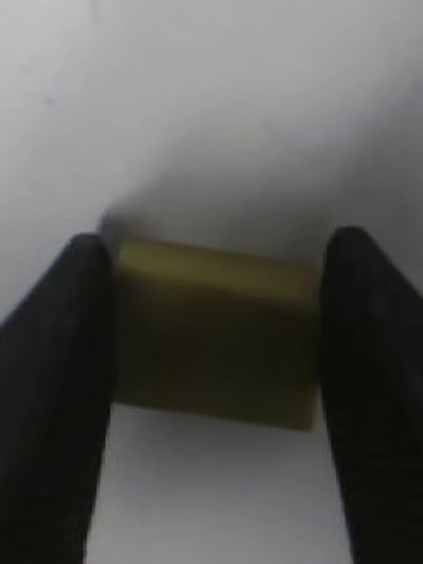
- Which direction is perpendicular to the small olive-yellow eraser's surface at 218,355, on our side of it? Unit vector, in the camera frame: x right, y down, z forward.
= (-0.04, 0.34, -0.94)
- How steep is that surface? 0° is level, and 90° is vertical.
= 8°.
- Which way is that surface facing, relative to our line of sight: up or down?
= Down.
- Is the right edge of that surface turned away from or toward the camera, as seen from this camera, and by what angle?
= Toward by 2°.
